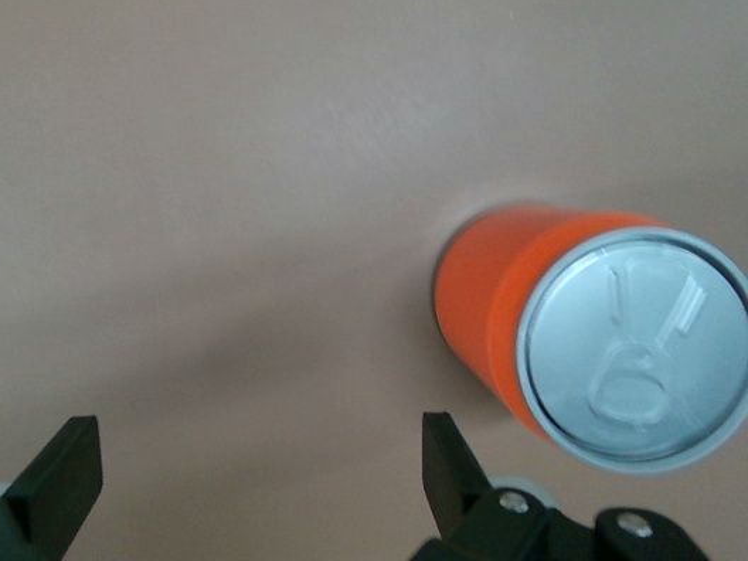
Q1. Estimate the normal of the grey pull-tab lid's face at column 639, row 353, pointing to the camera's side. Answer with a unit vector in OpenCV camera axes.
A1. (0.10, 0.19, -0.98)

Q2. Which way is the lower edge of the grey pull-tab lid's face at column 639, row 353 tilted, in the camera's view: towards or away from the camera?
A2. away

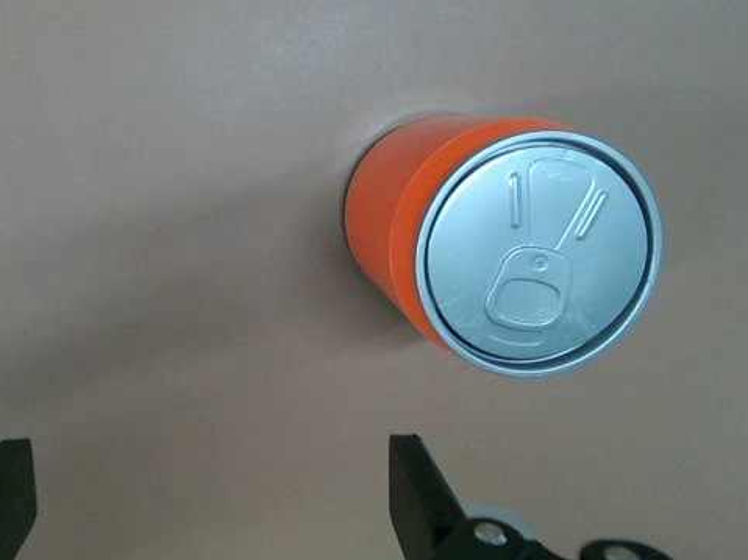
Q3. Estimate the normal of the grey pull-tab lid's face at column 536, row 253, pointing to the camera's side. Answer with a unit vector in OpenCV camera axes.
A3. (0.21, 0.28, -0.94)

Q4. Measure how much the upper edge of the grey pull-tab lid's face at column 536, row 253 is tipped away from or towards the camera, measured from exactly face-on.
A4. towards by 15 degrees

